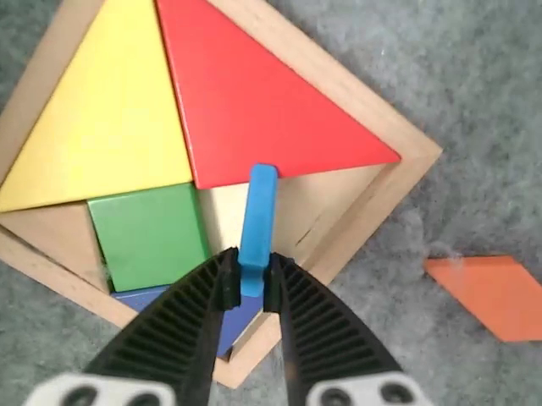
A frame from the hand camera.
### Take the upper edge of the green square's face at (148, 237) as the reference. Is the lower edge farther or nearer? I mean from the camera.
Farther.

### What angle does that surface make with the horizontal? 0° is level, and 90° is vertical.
0 deg.

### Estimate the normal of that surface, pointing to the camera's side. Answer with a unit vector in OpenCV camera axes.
[0.01, 0.29, -0.96]

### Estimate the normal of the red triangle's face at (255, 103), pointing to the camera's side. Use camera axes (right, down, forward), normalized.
[0.00, 0.28, -0.96]

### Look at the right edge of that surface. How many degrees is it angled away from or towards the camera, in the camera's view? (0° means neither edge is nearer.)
2 deg towards the camera.

